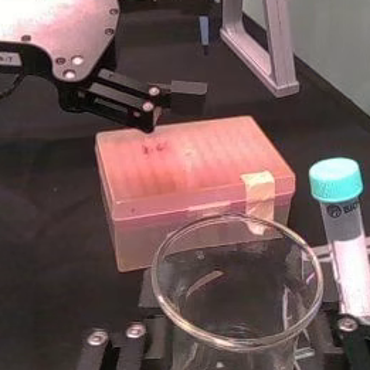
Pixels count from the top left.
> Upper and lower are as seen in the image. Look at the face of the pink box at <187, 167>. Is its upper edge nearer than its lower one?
no
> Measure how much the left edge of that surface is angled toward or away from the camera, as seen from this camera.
3° toward the camera
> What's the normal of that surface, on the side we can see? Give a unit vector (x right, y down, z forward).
[0.03, -0.78, -0.63]
